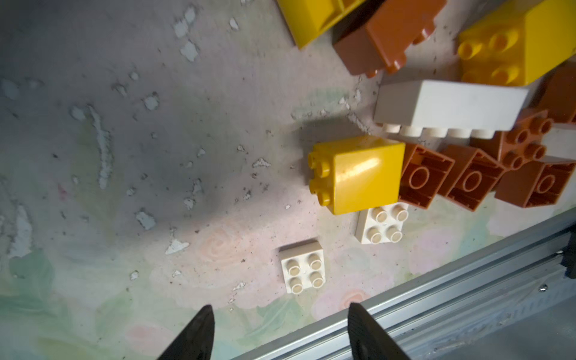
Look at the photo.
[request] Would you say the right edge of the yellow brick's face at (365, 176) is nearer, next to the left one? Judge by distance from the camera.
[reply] nope
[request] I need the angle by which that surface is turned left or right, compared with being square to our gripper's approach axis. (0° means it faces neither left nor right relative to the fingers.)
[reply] right by 10 degrees
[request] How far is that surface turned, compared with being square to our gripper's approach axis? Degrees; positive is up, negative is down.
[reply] 4
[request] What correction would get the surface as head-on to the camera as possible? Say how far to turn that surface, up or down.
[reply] turn it up by 21 degrees
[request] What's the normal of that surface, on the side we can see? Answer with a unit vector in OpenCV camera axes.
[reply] x=0.22, y=0.31, z=-0.92
